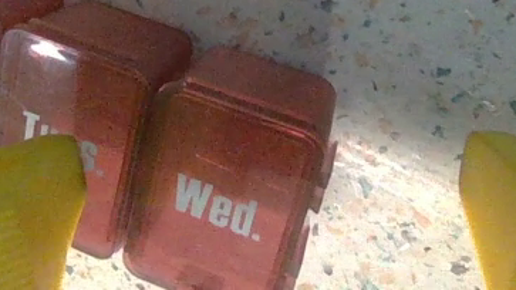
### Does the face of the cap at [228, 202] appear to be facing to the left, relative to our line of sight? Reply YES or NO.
YES

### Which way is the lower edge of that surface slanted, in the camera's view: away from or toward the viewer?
Away

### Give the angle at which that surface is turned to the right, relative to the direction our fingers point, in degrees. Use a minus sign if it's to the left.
-15

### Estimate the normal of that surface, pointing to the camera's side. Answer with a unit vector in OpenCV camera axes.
[-0.26, 0.47, -0.84]

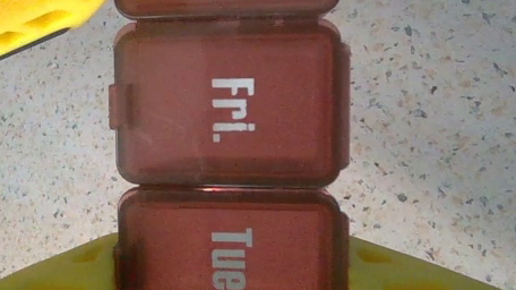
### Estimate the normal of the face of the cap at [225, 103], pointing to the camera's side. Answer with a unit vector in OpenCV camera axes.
[-0.08, 0.15, -0.99]

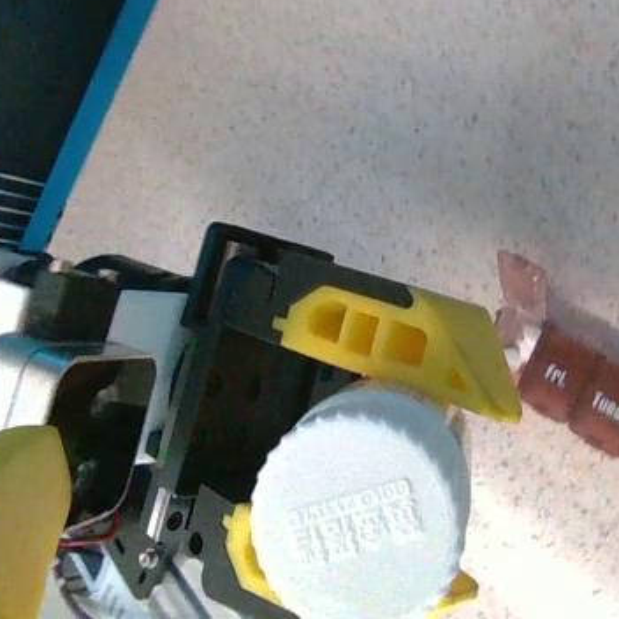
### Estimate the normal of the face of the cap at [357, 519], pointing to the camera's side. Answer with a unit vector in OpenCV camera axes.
[-0.28, 0.07, -0.96]

